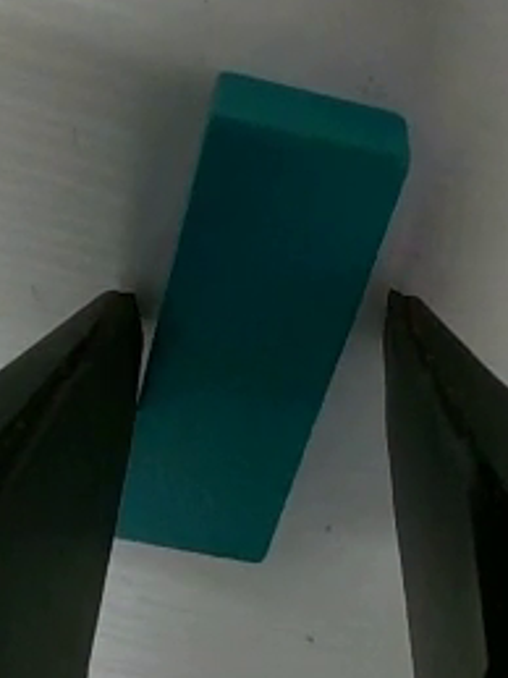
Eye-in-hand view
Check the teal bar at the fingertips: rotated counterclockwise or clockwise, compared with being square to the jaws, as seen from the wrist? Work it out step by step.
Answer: Ends: upper <326, 92>; lower <190, 556>
Axis, lower to upper (right, down, forward): (0.22, -0.76, -0.62)
Fingers: (0.04, -0.85, 0.53)
Result: clockwise
